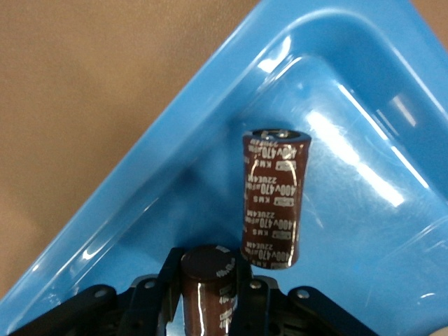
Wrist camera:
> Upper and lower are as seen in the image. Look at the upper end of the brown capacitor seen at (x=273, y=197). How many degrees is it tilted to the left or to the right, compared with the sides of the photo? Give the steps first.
Ends: upper (x=278, y=129); lower (x=268, y=268)
Result: right by 4 degrees
